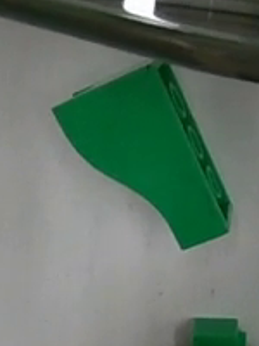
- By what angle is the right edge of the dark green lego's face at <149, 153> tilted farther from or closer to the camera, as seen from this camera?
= 8 degrees closer
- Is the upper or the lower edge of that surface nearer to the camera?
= upper
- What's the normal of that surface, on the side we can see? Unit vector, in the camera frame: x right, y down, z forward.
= (-0.16, 0.26, -0.95)
